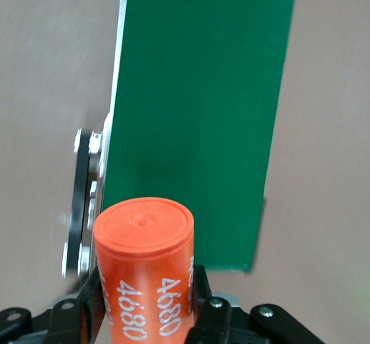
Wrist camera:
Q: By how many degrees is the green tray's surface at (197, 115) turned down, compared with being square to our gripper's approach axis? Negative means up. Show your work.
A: Normal (right, down, forward): x=0.28, y=0.13, z=-0.95
Fingers: x=-0.06, y=-0.08, z=1.00
Result: 3
